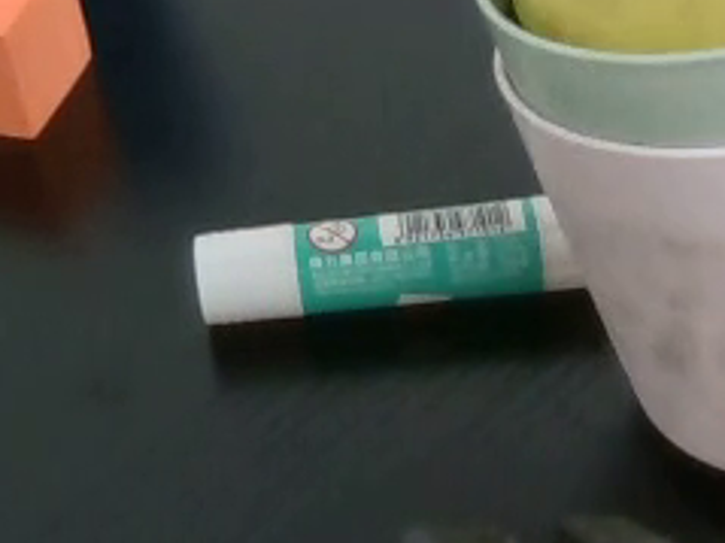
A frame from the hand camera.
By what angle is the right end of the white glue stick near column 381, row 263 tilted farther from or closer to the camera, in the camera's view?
closer to the camera by 5 degrees
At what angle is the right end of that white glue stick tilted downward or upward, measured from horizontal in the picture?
upward by 6 degrees
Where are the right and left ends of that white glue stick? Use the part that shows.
column 578, row 241 and column 196, row 283
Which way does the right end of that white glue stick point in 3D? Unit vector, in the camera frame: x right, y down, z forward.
(0.99, -0.12, -0.09)
